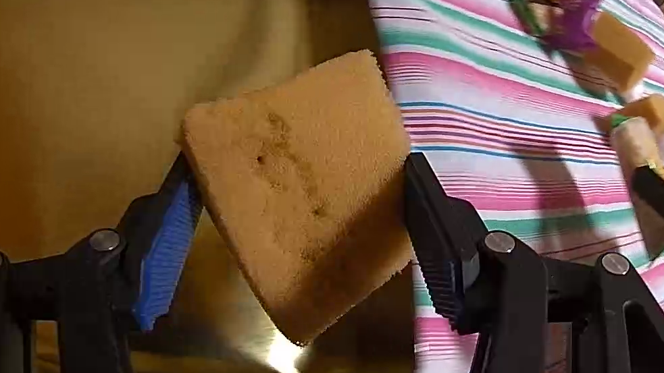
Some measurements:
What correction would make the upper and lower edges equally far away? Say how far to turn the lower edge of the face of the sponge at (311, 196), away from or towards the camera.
Turn it 1 deg away from the camera.
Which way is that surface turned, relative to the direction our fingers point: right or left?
Right.
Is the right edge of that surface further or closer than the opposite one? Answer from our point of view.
Further.
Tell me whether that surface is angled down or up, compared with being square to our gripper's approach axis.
Up.
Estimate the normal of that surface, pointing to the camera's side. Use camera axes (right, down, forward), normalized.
[0.29, -0.05, -0.96]
